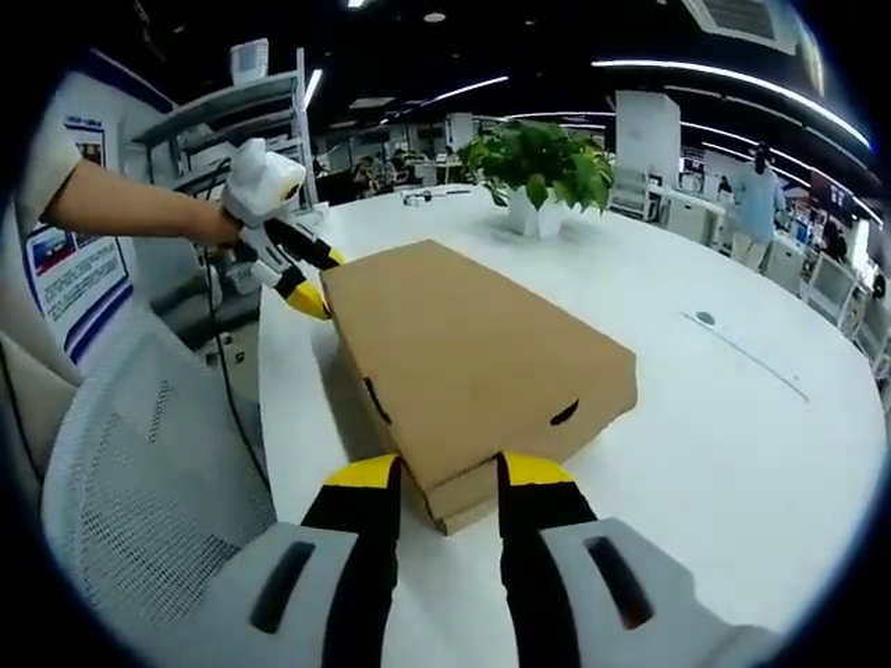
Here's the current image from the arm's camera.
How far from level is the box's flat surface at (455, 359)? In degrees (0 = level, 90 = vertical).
1 degree.
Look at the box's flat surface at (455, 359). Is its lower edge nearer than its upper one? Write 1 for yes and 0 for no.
1
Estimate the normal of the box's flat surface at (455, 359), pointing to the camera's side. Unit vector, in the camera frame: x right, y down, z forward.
x=-0.08, y=-0.80, z=-0.59
